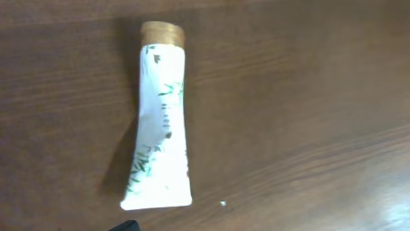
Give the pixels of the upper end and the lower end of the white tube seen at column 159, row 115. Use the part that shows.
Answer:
column 159, row 22 and column 160, row 207
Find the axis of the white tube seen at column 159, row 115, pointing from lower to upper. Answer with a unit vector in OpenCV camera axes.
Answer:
x=0.00, y=-1.00, z=0.07
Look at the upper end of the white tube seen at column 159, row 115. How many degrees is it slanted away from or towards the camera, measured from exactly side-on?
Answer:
4° away
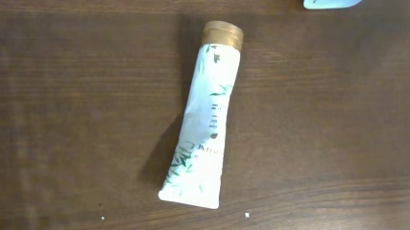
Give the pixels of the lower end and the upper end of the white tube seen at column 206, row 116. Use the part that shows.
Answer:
column 189, row 204 and column 224, row 22
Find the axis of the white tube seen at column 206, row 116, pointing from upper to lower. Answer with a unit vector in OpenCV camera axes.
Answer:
x=-0.20, y=0.97, z=-0.13
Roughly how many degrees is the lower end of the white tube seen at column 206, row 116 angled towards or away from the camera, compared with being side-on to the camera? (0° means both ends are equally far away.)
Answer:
8° towards
